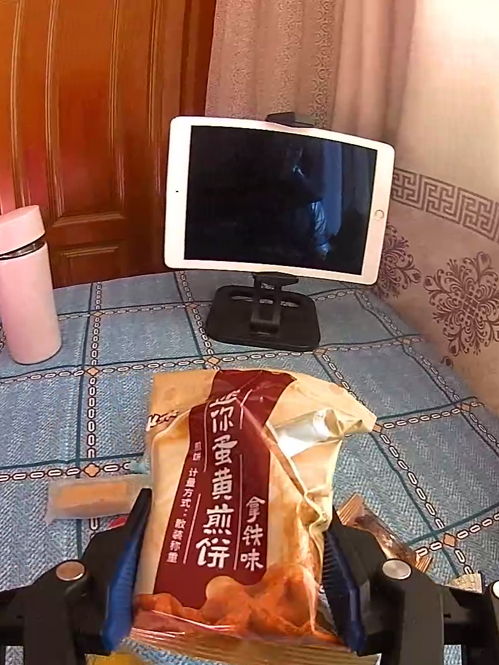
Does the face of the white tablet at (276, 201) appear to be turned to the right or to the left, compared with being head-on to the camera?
Right
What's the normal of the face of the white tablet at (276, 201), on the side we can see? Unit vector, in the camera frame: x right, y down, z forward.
x=0.07, y=0.36, z=-0.93
